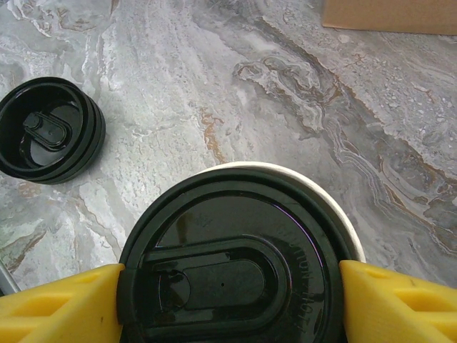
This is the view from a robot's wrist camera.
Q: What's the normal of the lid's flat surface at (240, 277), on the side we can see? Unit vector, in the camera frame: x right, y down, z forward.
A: x=-0.13, y=-0.32, z=-0.94
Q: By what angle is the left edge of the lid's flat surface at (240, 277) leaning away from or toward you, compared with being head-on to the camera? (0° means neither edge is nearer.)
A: 5° away.
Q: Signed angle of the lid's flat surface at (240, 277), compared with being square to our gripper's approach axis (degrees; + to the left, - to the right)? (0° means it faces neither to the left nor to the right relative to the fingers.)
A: 10
